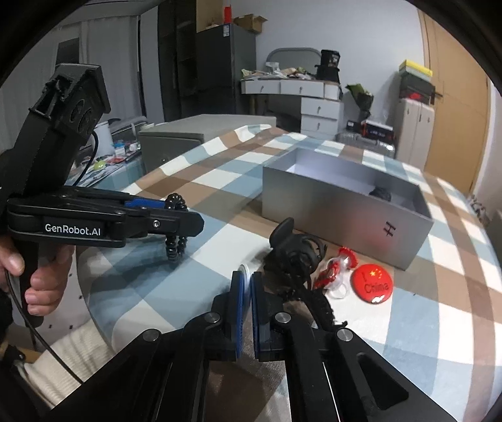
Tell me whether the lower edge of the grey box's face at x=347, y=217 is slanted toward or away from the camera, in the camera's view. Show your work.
Normal (right, down, forward): (-0.54, 0.46, -0.70)
Result: away

